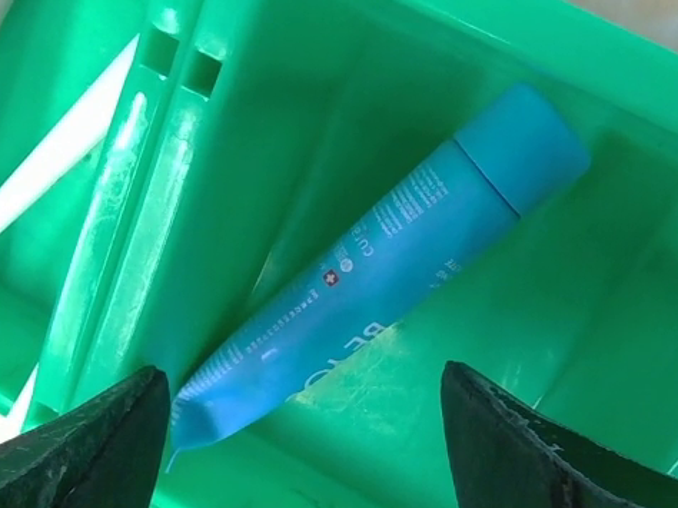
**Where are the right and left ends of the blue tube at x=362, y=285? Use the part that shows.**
x=561, y=119 and x=171, y=444

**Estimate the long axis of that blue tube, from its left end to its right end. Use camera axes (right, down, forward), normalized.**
x=0.73, y=-0.63, z=-0.27

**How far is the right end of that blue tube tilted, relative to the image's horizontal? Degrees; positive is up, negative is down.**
40

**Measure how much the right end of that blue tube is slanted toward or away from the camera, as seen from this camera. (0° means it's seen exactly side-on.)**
Toward by 19 deg

